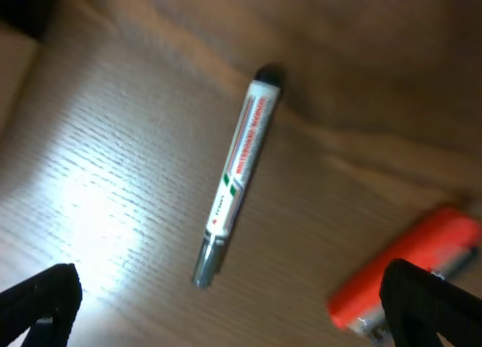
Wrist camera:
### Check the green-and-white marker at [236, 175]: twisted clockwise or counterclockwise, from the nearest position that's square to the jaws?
clockwise

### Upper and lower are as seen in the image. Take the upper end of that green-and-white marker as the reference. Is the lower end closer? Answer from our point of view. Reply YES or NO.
NO

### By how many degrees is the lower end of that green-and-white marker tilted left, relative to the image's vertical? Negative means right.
19

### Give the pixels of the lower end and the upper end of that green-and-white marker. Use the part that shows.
[198, 287] and [273, 64]

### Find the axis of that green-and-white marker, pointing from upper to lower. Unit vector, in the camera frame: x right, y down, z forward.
(-0.31, 0.91, 0.28)

